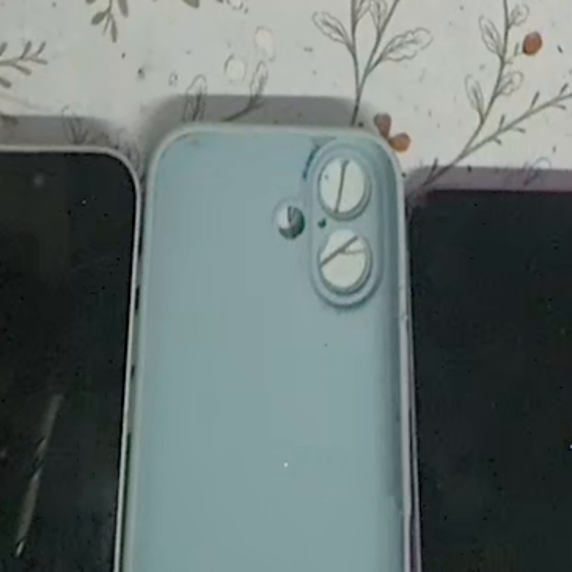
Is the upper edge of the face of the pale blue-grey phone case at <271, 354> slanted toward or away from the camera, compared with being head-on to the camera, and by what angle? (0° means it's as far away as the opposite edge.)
7 degrees toward the camera
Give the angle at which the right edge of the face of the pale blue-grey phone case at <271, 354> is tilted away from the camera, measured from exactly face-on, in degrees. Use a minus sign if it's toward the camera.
8
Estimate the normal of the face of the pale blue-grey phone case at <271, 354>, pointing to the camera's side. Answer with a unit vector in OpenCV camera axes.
(0.15, 0.08, -0.99)
